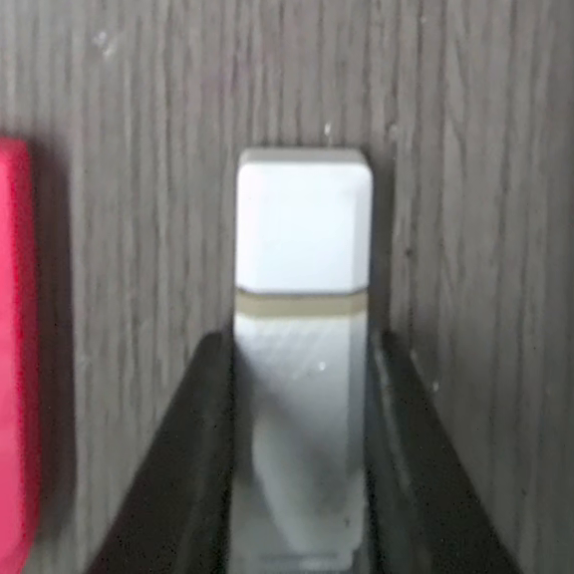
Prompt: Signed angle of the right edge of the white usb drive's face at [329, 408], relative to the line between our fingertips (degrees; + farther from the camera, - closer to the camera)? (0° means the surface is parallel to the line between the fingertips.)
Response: 3

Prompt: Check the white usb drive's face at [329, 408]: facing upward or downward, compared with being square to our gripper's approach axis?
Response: Up

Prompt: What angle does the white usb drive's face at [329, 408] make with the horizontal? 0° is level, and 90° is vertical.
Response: 3 deg

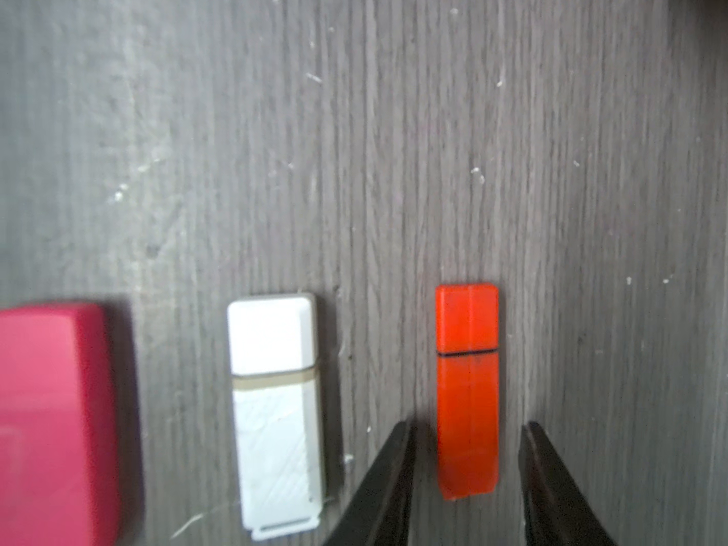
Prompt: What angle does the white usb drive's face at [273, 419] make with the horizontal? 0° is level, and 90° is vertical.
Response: 3 deg

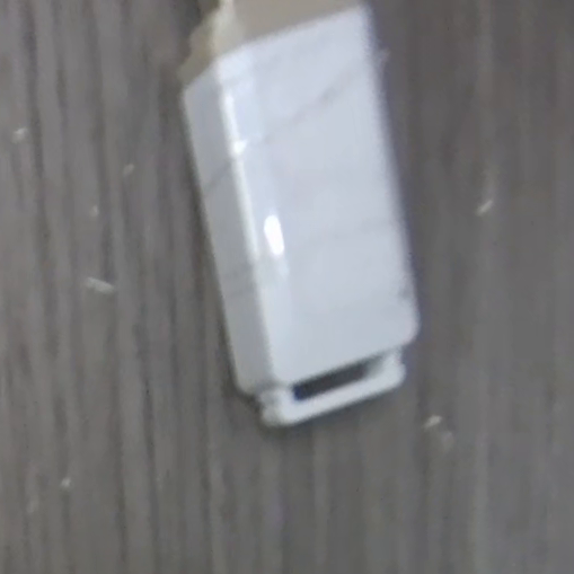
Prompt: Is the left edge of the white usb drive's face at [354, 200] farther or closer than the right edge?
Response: Closer

